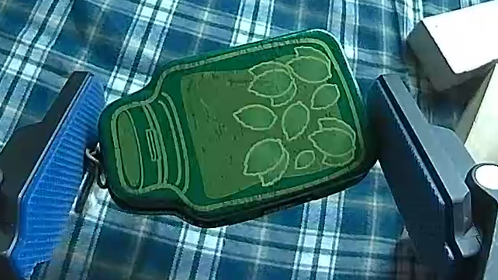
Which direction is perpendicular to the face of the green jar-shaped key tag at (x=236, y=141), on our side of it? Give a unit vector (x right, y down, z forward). [0.07, -0.24, -0.97]
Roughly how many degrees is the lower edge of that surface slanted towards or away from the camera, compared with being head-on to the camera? 14 deg towards.
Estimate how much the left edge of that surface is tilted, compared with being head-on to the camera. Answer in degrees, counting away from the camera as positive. -3
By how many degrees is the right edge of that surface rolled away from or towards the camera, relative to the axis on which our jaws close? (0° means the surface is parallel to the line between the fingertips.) 1 deg away.
